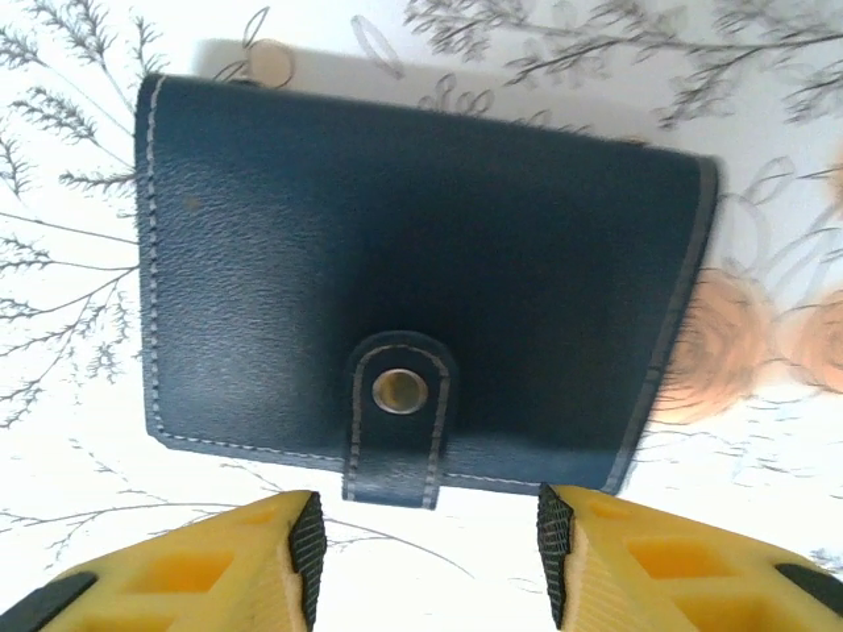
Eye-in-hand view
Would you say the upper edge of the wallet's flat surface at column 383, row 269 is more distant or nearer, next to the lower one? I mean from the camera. Nearer.
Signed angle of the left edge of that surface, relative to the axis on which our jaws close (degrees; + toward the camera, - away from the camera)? -1
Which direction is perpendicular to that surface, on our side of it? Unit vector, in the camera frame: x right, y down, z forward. (-0.02, 0.33, -0.94)
